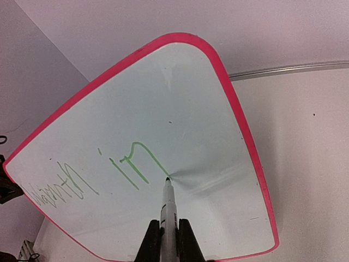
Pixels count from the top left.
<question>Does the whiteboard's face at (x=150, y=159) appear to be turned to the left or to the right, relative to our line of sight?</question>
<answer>Left.</answer>
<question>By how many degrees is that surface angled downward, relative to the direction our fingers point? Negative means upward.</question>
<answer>3</answer>
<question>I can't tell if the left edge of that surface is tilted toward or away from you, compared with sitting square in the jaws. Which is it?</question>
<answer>Away.</answer>
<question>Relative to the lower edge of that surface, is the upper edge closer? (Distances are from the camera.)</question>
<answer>Yes.</answer>
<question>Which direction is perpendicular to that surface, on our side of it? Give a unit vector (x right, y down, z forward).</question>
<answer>(-0.15, 0.48, -0.86)</answer>
